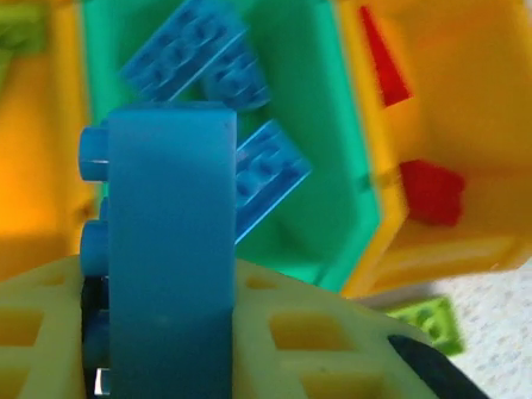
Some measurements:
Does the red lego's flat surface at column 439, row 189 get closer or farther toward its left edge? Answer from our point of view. Closer
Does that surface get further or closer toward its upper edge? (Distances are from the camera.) Further
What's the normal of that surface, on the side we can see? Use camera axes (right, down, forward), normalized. x=0.34, y=-0.08, z=-0.94
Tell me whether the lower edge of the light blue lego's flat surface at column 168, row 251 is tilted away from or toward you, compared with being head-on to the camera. Away
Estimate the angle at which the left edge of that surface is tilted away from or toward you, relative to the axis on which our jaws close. 1 deg away
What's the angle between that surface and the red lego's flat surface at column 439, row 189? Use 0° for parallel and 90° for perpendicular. 22 deg
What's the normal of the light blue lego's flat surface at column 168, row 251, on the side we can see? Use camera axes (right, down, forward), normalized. x=0.19, y=0.27, z=-0.94
